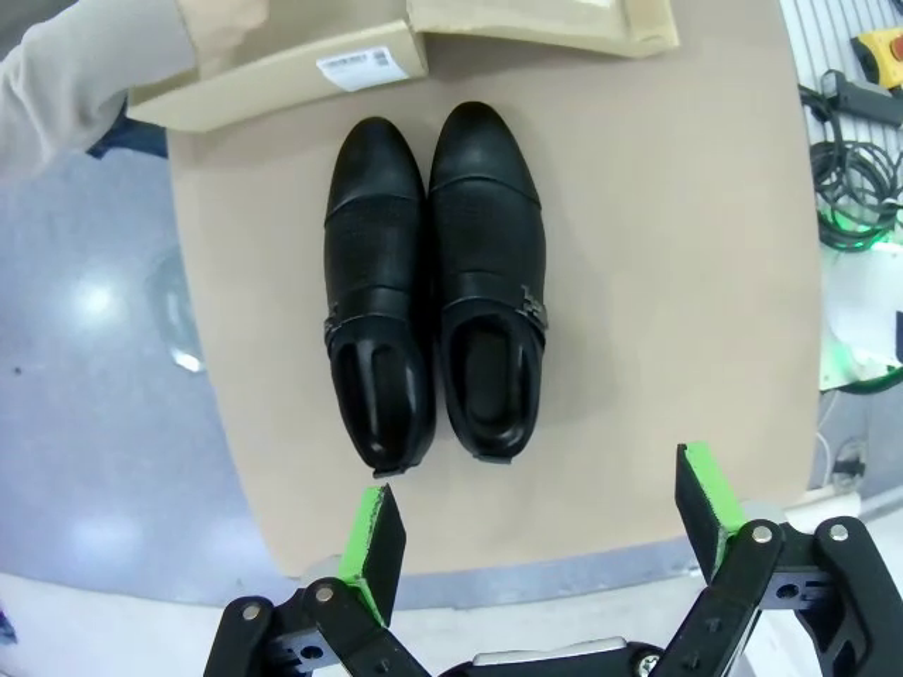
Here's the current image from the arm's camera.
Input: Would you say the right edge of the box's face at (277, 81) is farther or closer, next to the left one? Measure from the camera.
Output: Farther.
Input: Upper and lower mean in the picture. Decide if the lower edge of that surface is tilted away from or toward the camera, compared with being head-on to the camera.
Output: Away from the camera.
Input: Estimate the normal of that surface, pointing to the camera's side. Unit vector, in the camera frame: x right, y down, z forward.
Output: (0.13, 0.97, 0.20)
